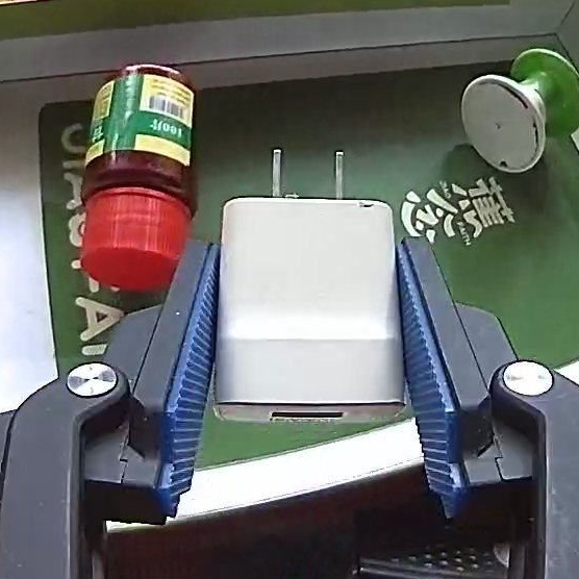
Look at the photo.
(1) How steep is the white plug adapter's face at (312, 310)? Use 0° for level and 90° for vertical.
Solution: 7 deg
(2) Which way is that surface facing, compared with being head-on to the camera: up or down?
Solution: up
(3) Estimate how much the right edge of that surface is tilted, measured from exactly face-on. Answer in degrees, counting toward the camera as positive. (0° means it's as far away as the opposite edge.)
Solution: -4
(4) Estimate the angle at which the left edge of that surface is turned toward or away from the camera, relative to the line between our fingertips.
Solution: 2 deg toward the camera
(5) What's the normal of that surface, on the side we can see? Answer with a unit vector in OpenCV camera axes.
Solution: [0.04, -0.34, -0.94]
